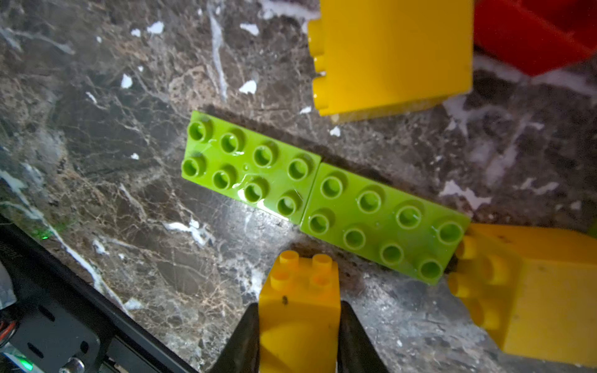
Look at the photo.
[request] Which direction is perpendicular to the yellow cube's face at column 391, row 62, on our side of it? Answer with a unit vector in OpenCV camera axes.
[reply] (-0.18, 0.19, -0.96)
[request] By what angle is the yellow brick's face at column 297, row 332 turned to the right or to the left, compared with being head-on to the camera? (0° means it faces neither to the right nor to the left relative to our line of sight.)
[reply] To the left by 6°.
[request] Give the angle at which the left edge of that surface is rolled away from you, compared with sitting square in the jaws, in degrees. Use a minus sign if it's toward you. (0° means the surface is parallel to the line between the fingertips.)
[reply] 6
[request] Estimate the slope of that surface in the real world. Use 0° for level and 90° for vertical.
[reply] 9°.
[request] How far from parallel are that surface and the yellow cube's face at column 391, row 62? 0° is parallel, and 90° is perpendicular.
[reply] 9°.
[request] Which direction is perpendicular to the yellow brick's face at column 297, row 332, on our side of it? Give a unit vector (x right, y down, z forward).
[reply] (-0.08, 0.06, -0.99)
